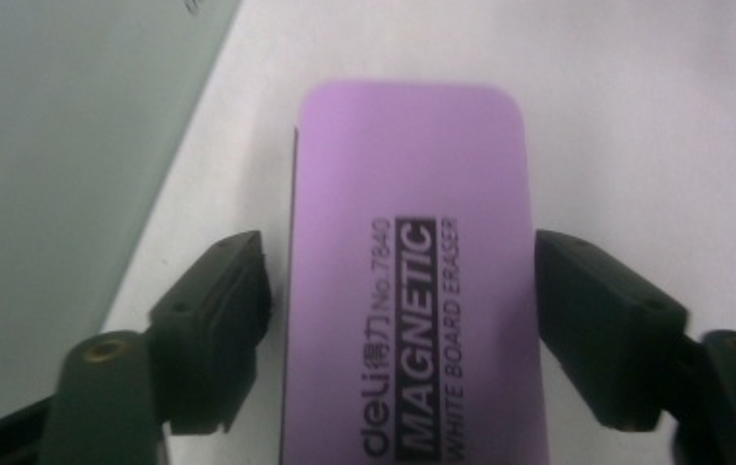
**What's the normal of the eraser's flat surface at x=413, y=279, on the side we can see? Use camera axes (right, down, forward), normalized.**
(0.09, -0.23, -0.97)

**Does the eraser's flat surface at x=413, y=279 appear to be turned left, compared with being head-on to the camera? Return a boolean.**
false

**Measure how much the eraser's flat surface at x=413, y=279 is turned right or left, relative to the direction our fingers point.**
4° right

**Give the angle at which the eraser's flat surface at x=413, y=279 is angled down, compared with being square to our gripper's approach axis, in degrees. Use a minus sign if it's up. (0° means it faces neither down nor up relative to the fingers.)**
-31

